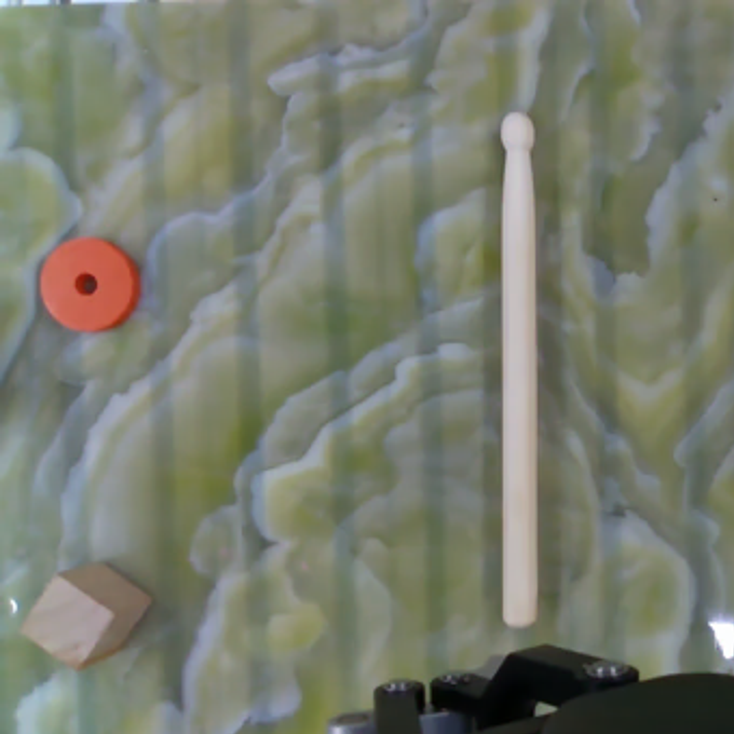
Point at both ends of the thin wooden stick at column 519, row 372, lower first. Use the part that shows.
column 520, row 627 and column 518, row 113
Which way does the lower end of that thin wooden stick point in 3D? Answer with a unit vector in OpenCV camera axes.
(0.00, 1.00, -0.01)
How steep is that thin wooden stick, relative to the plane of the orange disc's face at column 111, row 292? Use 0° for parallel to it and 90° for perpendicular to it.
1 degree
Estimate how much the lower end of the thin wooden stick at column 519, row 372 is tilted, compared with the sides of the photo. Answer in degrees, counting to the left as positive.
0
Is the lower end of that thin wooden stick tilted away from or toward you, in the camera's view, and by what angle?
0 degrees
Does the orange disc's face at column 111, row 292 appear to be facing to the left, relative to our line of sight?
Yes
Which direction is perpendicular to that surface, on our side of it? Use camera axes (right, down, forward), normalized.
(-0.27, -0.03, -0.96)
